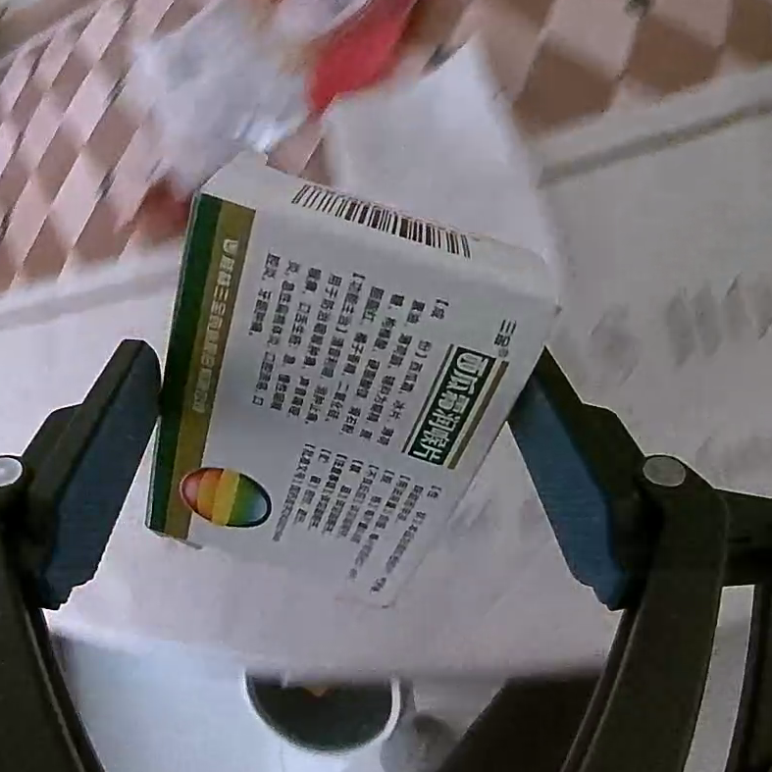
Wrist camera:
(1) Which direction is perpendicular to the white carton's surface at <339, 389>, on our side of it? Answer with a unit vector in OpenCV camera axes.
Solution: x=-0.05, y=0.50, z=-0.87
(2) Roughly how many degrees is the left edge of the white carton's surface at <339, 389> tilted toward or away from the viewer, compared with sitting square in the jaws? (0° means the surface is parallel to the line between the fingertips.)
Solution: 8° away
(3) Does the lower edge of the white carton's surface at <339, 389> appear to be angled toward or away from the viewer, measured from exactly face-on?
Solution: away
